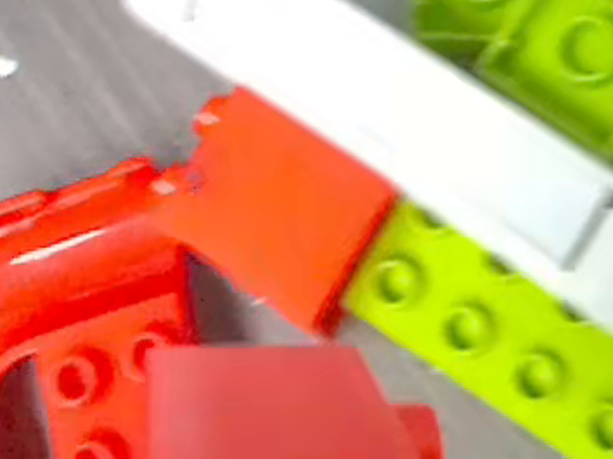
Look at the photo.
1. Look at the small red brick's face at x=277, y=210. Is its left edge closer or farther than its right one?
farther
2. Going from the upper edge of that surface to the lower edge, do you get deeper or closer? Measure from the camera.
closer
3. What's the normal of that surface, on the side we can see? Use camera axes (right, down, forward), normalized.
(-0.15, -0.15, -0.98)
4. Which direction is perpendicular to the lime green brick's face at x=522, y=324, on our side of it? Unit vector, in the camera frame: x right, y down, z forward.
(-0.16, -0.11, -0.98)
